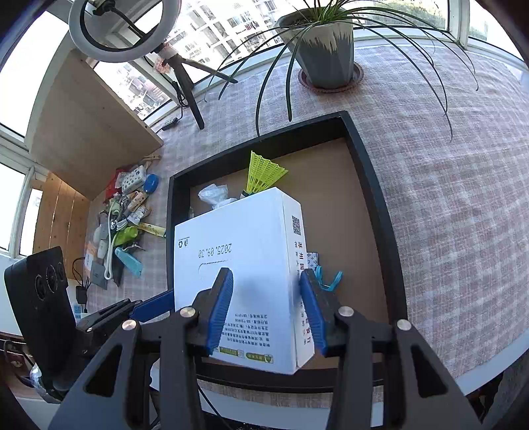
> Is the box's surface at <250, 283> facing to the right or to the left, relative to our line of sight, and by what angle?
36 degrees to the left
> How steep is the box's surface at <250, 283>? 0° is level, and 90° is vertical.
10 degrees
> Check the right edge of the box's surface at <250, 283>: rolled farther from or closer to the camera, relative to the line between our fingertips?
Closer to the camera
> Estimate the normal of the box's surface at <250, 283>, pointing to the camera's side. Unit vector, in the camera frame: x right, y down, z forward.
(-0.53, -0.31, -0.79)
